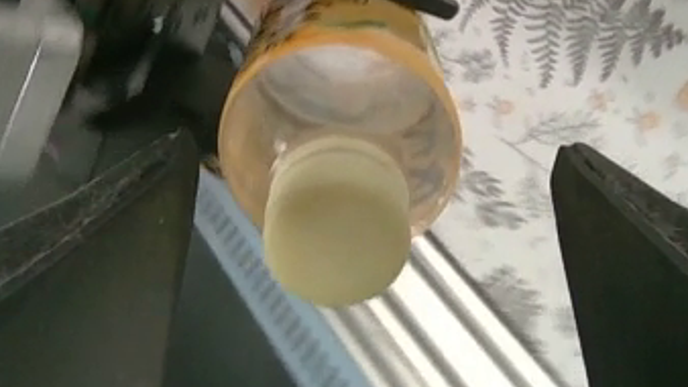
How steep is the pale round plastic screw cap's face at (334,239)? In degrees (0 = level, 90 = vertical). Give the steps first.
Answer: Normal (right, down, forward): (0.04, 0.33, -0.94)
Up: (-0.55, -0.16, -0.82)
Result: 46°
